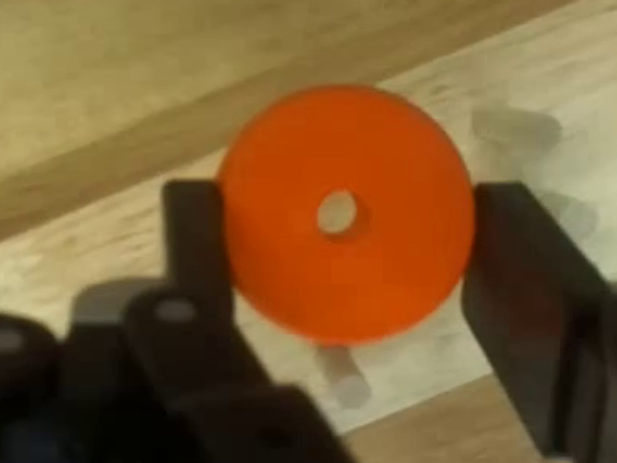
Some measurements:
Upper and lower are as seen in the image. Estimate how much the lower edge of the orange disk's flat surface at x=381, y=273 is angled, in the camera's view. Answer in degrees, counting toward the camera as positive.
-4
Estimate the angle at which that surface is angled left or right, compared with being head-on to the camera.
Right by 7°.
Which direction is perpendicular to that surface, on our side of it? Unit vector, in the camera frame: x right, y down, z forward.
(0.07, 0.04, -1.00)
